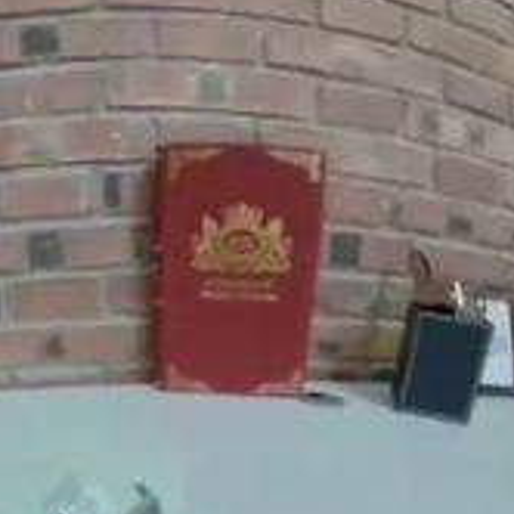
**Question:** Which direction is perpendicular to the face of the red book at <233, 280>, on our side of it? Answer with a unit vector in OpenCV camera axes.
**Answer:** [0.11, 0.04, -0.99]

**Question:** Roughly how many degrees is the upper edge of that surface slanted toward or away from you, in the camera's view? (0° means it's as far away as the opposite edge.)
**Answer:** 5 degrees toward.

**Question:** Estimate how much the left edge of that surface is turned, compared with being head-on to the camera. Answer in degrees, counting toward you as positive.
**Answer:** 4

